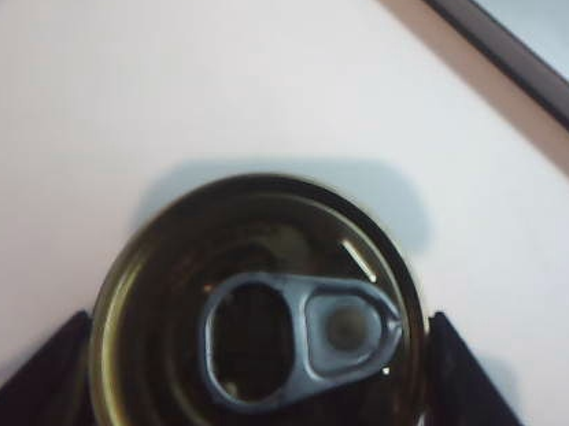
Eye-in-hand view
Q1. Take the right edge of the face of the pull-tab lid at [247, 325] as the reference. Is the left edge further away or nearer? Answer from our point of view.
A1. further away

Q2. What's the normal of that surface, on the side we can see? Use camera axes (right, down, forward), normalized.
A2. (-0.09, -0.16, -0.98)

